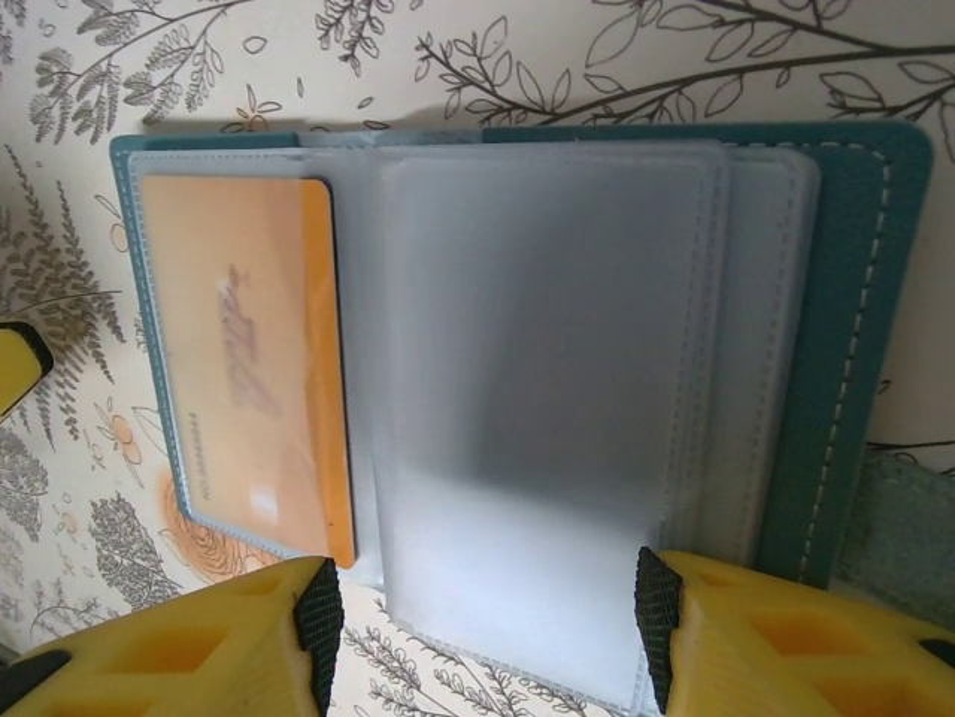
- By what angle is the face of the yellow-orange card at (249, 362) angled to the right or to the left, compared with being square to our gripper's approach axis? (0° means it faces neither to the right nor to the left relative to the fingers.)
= to the left by 30°
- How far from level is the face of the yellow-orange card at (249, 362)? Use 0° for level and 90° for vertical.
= 1°
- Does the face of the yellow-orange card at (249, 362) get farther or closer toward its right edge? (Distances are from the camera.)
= closer
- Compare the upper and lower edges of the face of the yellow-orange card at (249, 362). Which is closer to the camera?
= the upper edge
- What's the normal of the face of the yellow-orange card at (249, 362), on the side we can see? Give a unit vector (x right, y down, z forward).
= x=-0.50, y=0.27, z=-0.82
